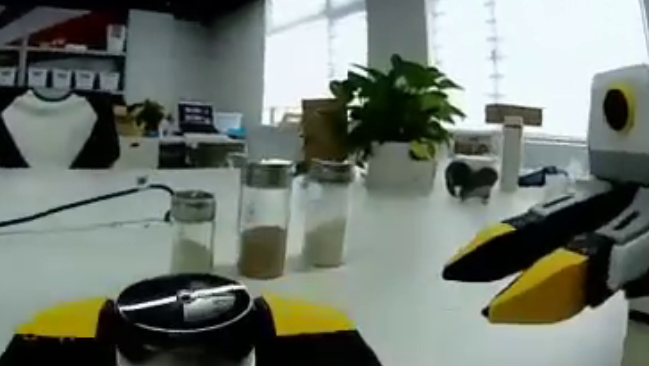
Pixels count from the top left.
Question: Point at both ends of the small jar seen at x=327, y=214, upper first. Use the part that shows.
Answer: x=332, y=160 and x=321, y=267

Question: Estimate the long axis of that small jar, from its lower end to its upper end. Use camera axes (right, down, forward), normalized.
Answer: [0.07, -0.99, -0.15]

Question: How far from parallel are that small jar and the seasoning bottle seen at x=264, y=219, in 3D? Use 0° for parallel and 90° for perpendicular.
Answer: 2 degrees.

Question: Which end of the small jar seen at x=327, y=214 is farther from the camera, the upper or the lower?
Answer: Lower.

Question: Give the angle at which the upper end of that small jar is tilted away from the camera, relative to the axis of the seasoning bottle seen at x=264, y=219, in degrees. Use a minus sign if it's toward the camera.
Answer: -1

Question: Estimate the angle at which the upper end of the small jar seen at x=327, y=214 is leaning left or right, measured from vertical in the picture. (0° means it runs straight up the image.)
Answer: 6 degrees right.

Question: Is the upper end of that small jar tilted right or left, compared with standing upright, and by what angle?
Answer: 0 degrees.

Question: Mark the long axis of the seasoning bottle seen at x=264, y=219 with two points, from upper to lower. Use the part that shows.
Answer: x=269, y=160 and x=257, y=278

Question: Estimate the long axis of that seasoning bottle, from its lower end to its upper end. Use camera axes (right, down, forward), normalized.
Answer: [0.09, -0.99, -0.12]

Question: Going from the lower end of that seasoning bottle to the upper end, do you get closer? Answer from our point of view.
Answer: Yes.

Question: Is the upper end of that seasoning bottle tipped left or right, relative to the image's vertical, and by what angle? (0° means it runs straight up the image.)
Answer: 6 degrees right.

